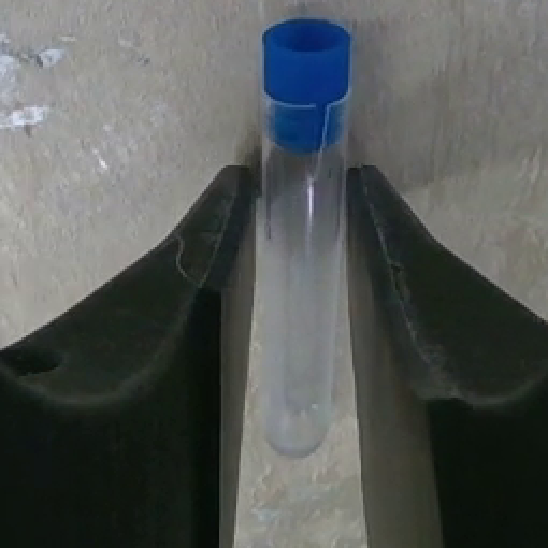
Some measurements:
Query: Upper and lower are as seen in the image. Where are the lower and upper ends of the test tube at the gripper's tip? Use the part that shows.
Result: (295, 456) and (306, 19)
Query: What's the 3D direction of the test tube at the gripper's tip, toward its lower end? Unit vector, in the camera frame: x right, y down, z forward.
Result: (0.00, 0.71, 0.70)
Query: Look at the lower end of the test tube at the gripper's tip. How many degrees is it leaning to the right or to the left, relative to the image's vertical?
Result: 1° left
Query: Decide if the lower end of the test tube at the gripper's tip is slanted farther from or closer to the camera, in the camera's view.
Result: farther
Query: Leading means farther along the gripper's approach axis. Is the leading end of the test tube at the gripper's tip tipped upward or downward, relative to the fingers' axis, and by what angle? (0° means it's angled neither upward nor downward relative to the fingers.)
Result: 72° up
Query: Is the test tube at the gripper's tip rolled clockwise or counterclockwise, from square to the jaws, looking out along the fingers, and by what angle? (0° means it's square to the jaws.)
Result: 2° CW
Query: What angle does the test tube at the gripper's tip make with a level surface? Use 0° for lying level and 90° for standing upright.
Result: 6°
